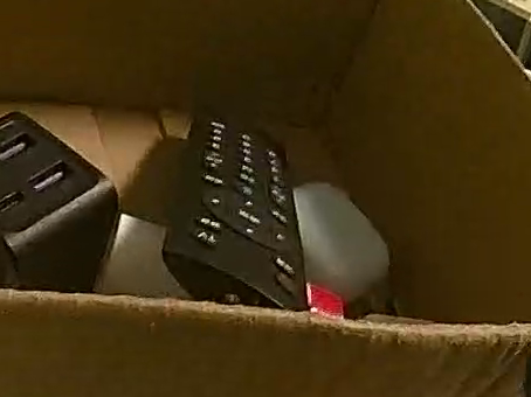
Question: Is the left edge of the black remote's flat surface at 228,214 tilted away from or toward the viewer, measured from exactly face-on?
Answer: toward the viewer

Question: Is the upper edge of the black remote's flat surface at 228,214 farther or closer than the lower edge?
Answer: farther

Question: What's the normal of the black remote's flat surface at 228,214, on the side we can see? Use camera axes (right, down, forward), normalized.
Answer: [0.48, -0.81, -0.32]

